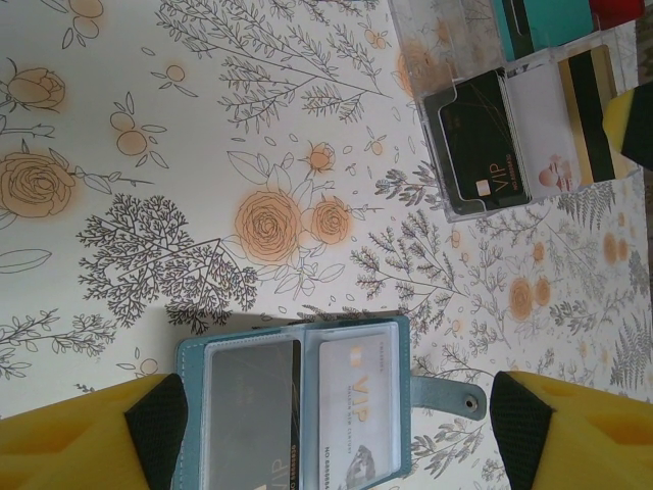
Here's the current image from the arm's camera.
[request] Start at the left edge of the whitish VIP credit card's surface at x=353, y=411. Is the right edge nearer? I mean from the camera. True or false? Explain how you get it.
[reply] Normal (right, down, forward): (0.60, -0.05, -0.80)
Result: False.
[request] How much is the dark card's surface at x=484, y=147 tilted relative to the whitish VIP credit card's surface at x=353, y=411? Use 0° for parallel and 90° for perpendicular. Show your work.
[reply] Normal (right, down, forward): (-0.60, 0.30, -0.74)
Other normal: (0.60, -0.05, -0.80)
Result: 78 degrees.
